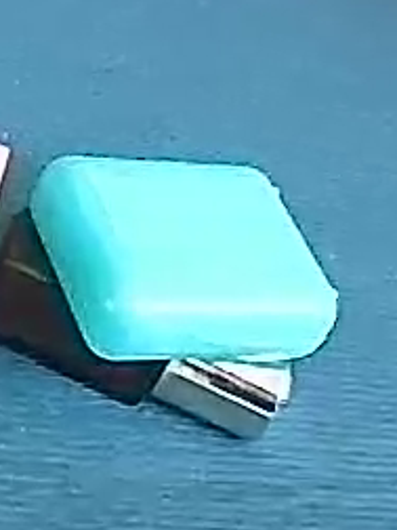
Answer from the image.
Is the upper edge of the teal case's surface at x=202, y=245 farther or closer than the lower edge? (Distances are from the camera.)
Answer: Farther
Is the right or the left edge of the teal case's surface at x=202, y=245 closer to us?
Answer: Left
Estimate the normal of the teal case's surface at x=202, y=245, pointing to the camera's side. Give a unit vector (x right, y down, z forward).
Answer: x=0.46, y=-0.64, z=-0.62
